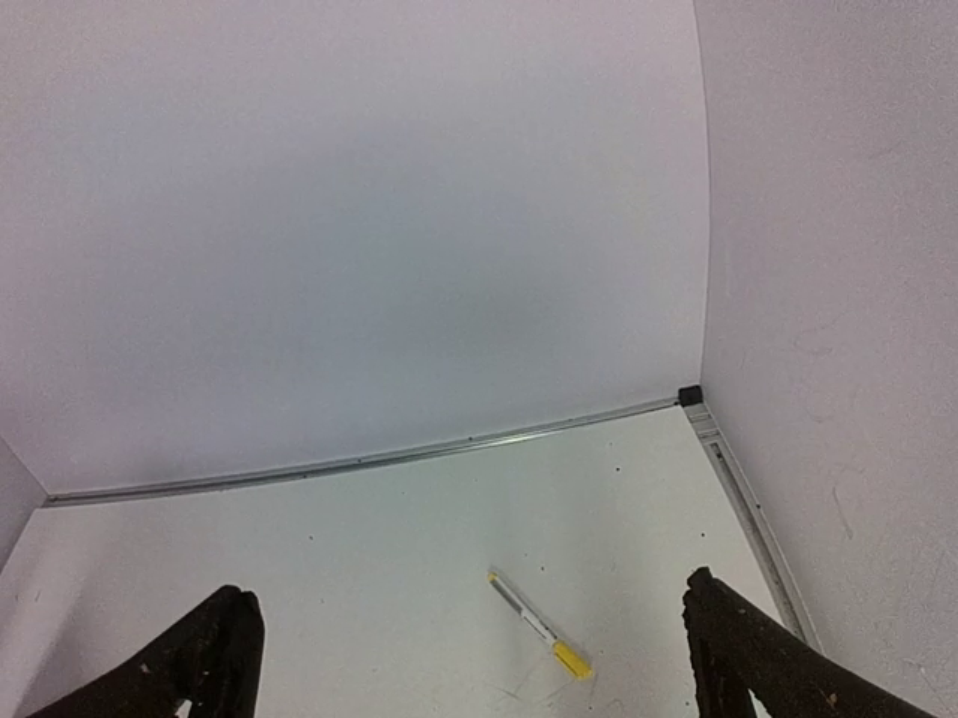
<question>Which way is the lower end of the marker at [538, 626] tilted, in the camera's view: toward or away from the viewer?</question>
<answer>toward the viewer</answer>
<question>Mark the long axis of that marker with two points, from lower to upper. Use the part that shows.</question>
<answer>[588, 678] and [489, 572]</answer>
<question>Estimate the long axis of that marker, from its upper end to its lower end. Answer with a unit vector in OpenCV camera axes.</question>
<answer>[0.54, 0.37, -0.75]</answer>
